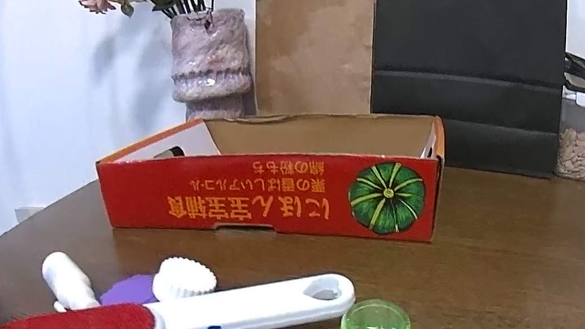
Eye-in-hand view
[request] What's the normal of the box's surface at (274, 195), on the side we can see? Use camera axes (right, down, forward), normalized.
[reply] [-0.30, 0.31, -0.90]
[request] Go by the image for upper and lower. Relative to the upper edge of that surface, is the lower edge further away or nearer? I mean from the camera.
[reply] Further away.
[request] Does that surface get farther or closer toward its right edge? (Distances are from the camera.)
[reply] Closer.
